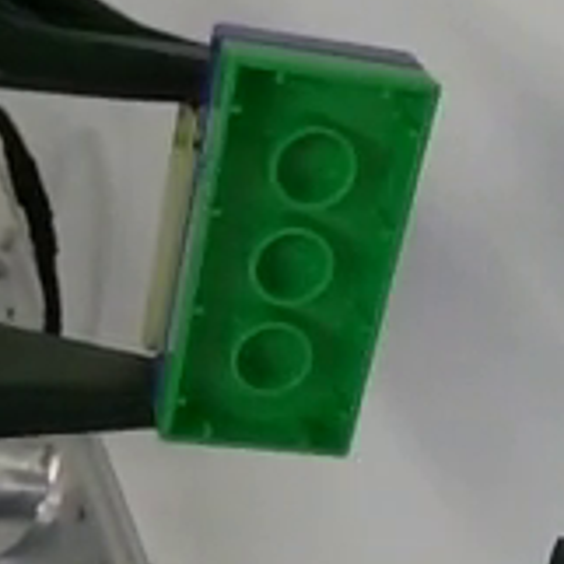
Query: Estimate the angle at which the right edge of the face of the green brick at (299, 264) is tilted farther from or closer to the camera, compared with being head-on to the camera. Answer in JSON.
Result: {"direction": "farther", "degrees": 6}
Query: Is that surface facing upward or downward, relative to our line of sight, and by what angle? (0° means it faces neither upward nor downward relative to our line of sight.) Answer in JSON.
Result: {"direction": "down", "degrees": 21}
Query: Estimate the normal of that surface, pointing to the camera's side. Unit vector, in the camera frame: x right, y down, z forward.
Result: [0.09, 0.37, -0.92]
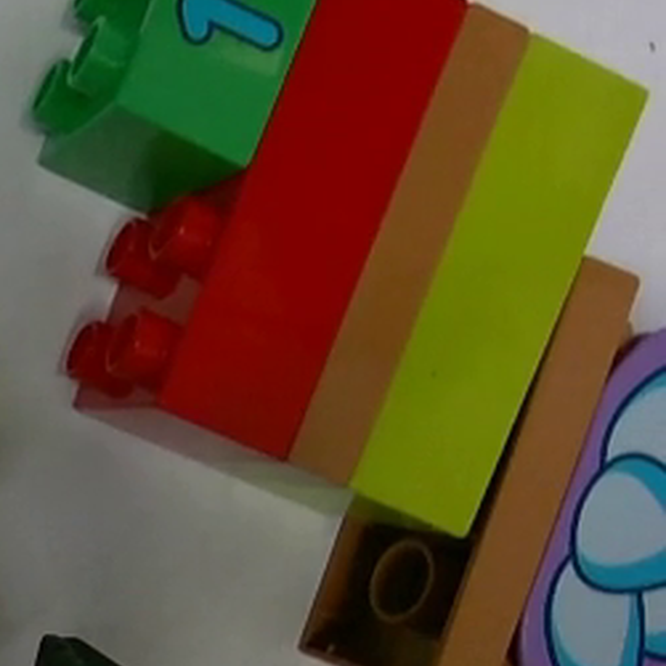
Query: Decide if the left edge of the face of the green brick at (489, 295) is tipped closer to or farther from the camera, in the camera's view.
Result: closer
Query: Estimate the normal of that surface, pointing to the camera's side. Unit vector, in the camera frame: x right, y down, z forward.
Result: [0.53, -0.06, -0.85]
